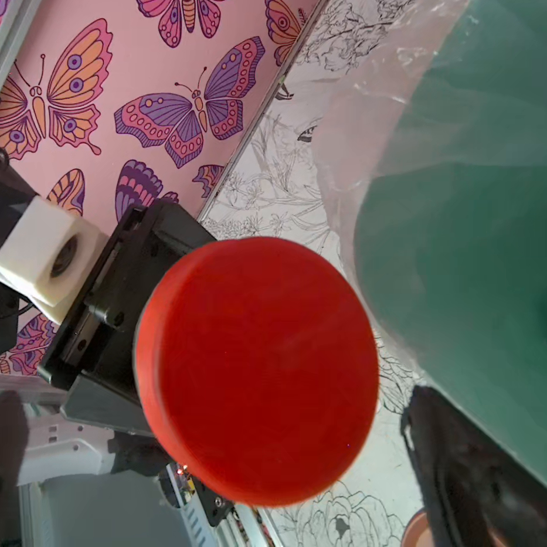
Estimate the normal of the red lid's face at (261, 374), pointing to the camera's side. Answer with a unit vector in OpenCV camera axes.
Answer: [0.37, -0.05, -0.93]
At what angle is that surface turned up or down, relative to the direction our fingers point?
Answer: Up by 40°
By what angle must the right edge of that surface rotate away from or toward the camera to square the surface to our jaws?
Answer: Turn it toward the camera by 13°
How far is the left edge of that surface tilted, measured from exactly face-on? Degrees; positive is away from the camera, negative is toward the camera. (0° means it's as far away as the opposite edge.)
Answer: -20
